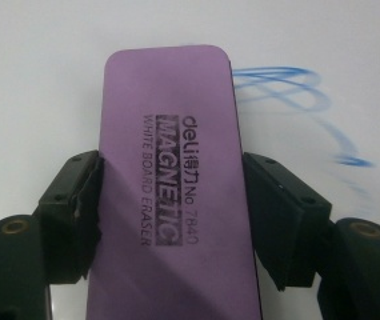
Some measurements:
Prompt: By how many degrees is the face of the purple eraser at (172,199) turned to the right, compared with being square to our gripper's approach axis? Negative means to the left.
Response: -6

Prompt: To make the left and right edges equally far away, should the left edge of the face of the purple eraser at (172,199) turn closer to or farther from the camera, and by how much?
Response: Turn it farther from the camera by 1 deg.

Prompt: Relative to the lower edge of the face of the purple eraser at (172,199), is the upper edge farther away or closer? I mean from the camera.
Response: Farther away.

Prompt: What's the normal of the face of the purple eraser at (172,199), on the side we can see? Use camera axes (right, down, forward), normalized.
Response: [0.08, -0.32, -0.95]

